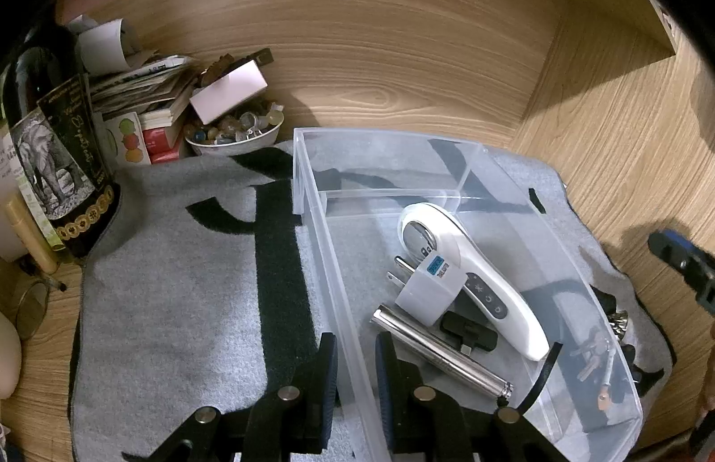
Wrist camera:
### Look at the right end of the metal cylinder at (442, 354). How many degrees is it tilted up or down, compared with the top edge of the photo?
down by 33°

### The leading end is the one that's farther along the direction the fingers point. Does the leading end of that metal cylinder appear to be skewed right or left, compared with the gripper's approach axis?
left

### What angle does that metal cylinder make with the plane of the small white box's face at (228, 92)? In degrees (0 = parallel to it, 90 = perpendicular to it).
51°

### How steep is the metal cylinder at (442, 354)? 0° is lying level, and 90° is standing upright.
1°

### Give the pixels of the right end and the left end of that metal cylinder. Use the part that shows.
(509, 397) and (376, 309)

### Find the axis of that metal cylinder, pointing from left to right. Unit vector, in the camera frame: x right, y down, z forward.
(0.81, 0.50, -0.31)

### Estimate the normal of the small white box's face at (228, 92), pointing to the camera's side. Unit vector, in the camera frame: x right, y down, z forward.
(0.36, 0.48, -0.80)

